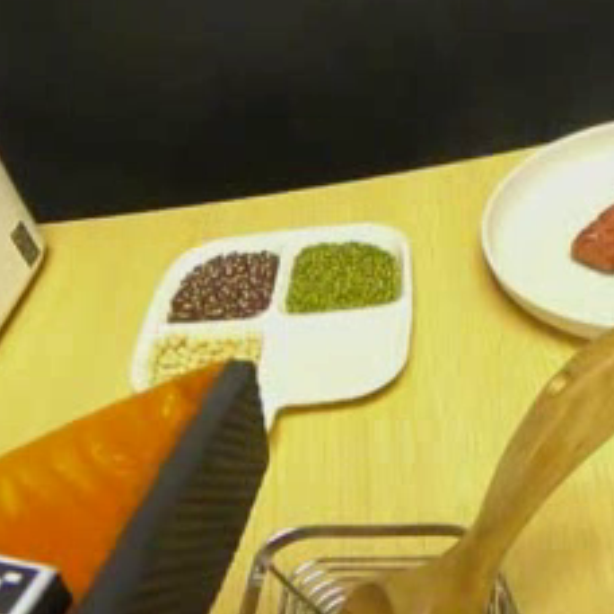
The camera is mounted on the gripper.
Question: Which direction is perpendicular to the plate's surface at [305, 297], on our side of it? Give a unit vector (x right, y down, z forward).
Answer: x=-0.29, y=-0.70, z=-0.65

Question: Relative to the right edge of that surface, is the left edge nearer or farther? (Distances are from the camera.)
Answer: Farther

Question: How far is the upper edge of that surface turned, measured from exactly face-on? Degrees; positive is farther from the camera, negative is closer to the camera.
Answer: 48

